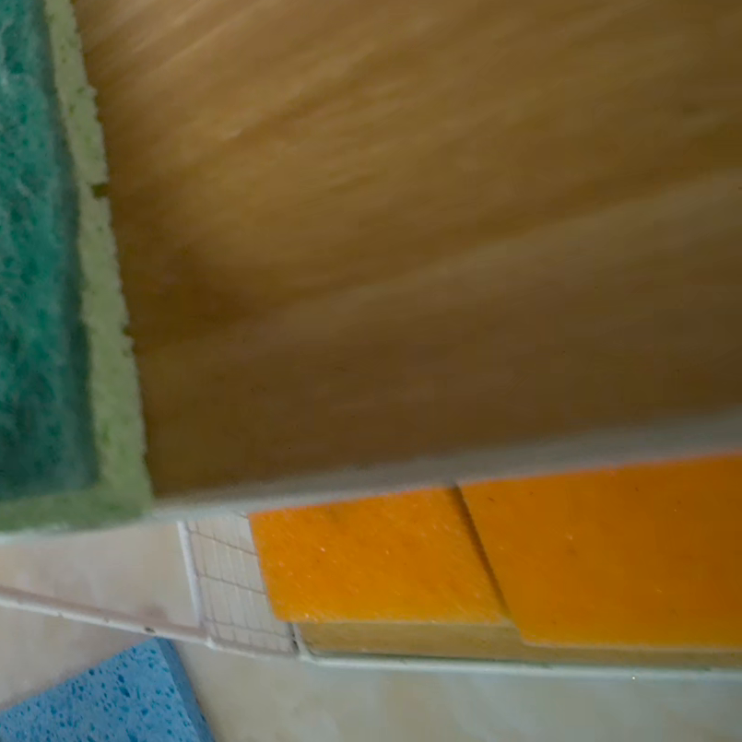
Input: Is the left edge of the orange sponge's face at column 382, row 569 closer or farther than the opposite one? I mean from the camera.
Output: Farther
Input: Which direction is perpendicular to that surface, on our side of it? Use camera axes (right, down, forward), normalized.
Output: (-0.24, -0.17, -0.96)
